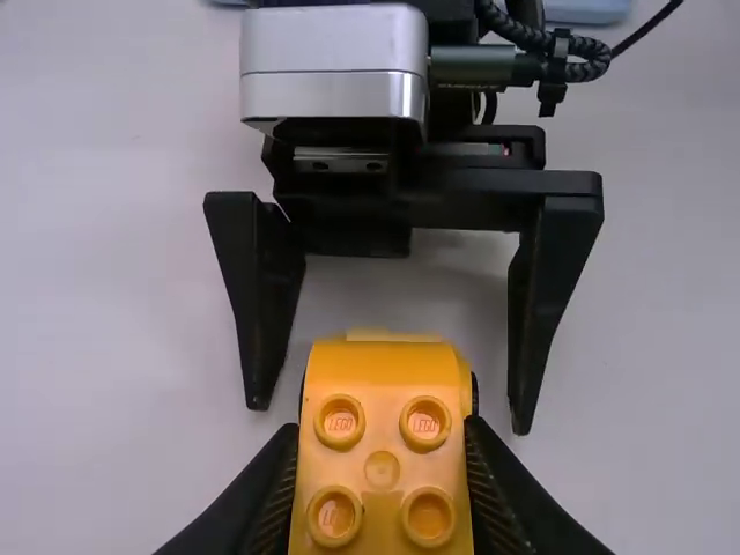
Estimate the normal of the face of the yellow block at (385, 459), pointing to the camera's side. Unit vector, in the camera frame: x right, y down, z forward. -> (-0.01, -0.48, -0.87)
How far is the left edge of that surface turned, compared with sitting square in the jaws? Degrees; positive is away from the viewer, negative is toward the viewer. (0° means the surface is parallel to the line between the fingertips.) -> -1
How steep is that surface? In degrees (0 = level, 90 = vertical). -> 8°
